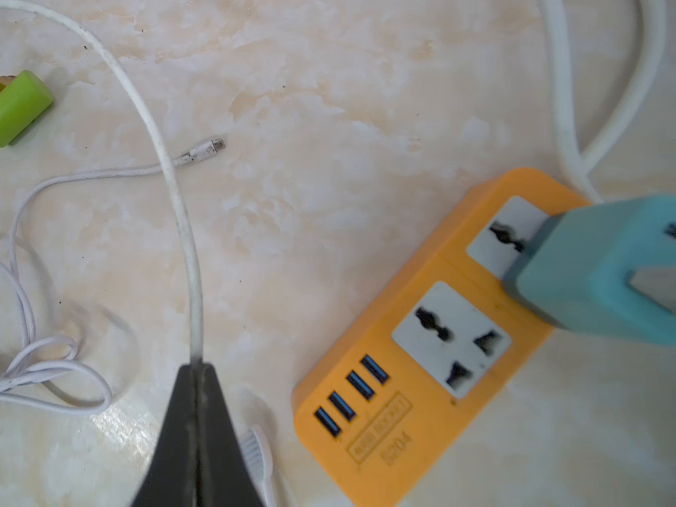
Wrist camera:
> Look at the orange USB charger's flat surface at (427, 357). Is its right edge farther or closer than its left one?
Farther
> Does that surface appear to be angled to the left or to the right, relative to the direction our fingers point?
To the left
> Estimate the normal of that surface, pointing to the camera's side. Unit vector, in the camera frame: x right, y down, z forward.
x=0.14, y=-0.09, z=-0.99
